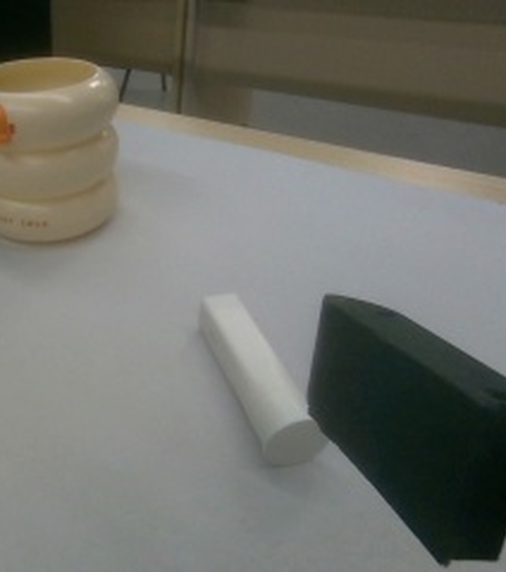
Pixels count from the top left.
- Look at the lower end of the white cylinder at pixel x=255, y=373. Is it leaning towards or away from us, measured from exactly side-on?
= Towards us
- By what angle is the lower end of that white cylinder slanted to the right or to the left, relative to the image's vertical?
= 31 degrees to the right
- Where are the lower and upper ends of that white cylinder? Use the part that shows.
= x=305, y=458 and x=209, y=296
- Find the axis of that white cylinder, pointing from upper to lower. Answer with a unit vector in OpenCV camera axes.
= x=0.38, y=0.54, z=-0.75
